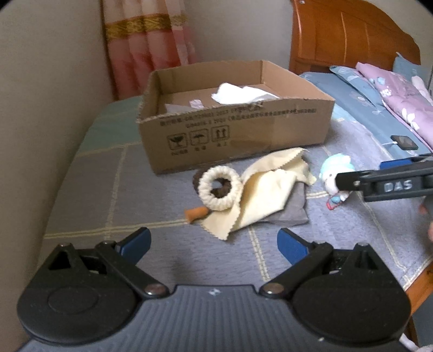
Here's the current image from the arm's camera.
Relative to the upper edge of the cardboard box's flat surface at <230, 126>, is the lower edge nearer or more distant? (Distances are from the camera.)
More distant.
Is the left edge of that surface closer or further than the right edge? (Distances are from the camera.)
Closer.
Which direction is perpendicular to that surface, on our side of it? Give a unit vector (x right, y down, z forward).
(0.23, 0.68, -0.70)
